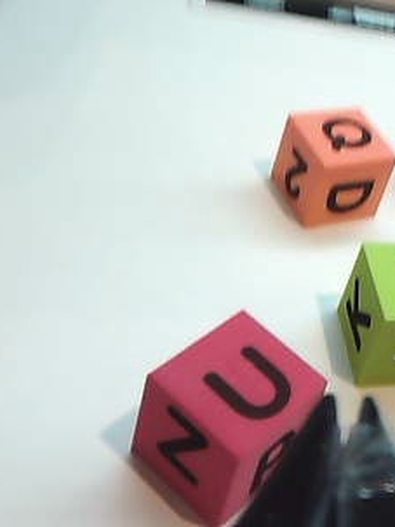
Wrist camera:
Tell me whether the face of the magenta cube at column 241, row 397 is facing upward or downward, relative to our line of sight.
up
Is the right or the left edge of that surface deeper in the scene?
right
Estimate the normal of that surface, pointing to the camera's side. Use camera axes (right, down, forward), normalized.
(0.14, -0.69, -0.71)
